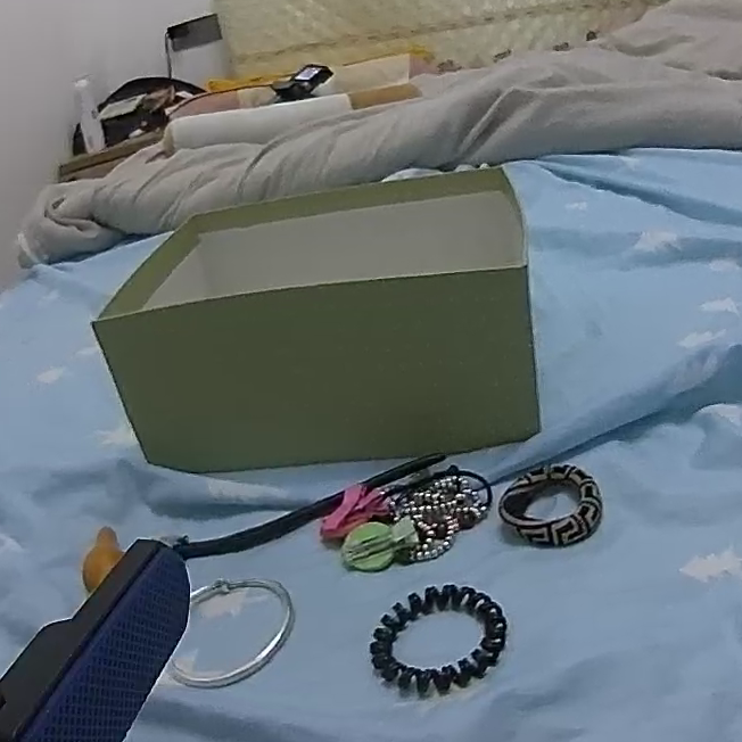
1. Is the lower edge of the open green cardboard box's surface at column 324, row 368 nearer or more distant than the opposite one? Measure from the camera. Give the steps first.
Normal (right, down, forward): x=-0.13, y=0.48, z=-0.87
Result: More distant.
